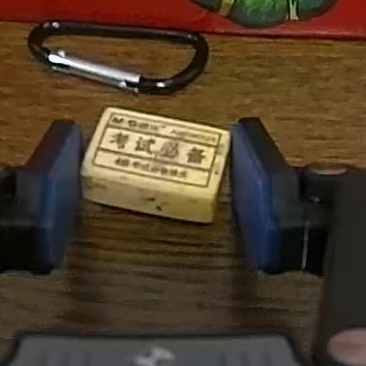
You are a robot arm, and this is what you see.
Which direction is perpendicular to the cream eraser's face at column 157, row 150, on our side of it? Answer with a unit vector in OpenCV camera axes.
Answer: x=0.03, y=-0.50, z=-0.87
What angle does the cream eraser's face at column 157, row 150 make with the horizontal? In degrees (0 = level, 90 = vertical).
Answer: 9°
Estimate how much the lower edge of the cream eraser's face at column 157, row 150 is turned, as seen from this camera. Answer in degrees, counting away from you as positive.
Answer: -33
